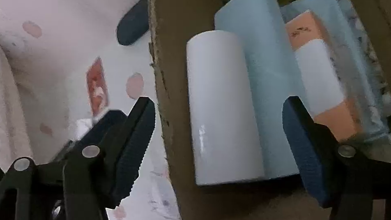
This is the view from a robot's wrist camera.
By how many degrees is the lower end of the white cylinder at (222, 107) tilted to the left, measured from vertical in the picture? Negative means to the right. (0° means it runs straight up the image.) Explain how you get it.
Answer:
Ends: lower (232, 183); upper (212, 30)
Result: -8
